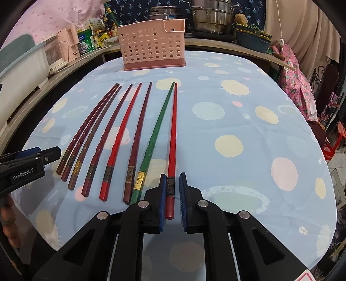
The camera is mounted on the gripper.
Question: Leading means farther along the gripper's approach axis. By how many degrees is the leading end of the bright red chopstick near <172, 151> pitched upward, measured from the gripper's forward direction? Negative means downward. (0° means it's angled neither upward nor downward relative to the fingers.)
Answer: 37

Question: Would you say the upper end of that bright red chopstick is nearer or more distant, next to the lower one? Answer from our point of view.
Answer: more distant

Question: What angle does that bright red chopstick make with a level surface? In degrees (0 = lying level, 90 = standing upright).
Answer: 0°

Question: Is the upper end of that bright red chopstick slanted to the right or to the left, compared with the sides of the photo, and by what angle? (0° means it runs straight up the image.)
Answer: right by 3°

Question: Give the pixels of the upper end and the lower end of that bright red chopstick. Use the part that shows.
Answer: <176, 83> and <169, 219>

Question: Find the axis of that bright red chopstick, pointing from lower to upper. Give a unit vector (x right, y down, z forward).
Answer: (0.04, -0.76, 0.64)

